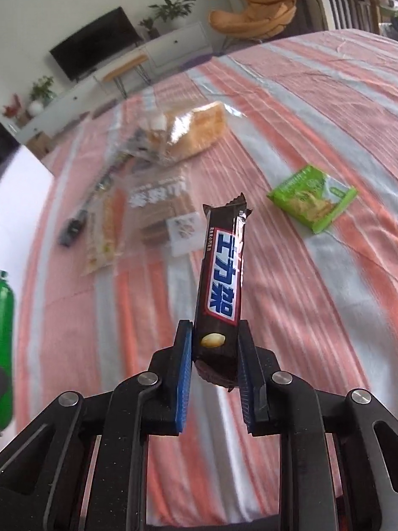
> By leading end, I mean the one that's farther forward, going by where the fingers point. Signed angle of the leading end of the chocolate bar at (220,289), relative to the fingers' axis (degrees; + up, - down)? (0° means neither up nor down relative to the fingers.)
36
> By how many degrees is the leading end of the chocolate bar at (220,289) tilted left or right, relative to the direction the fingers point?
8° right.
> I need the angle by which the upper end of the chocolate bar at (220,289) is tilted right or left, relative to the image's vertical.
6° right.
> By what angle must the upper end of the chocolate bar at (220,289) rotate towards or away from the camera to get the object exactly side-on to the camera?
Turn it 39° towards the camera.
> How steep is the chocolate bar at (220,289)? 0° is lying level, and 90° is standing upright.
10°.
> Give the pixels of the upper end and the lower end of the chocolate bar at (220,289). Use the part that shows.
(230,192) and (208,386)
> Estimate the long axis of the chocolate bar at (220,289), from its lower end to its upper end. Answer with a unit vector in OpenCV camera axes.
[0.14, -0.77, 0.62]
